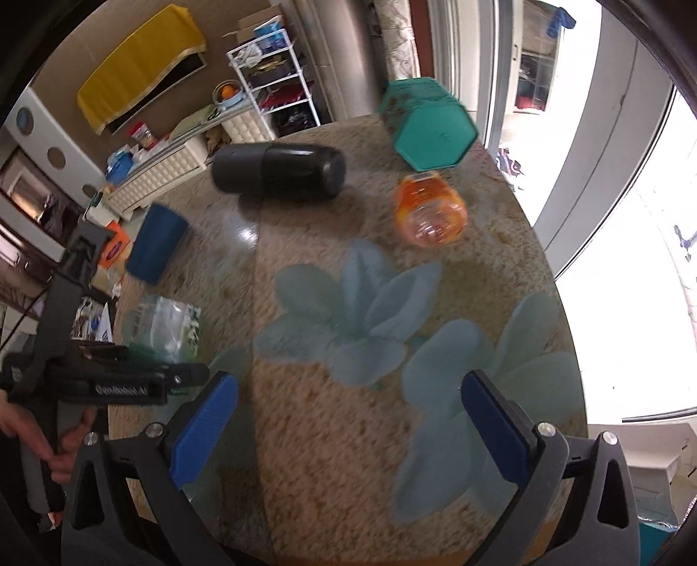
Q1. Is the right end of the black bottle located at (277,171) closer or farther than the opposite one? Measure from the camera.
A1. Closer

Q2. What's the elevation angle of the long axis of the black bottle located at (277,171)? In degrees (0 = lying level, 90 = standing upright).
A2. 8°

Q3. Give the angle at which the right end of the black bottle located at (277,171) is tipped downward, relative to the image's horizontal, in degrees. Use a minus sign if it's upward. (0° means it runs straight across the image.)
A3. 5

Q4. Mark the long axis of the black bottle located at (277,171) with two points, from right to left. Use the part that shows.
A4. (345,179) and (210,168)

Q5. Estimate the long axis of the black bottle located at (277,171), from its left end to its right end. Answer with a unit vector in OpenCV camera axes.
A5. [0.95, 0.25, -0.19]

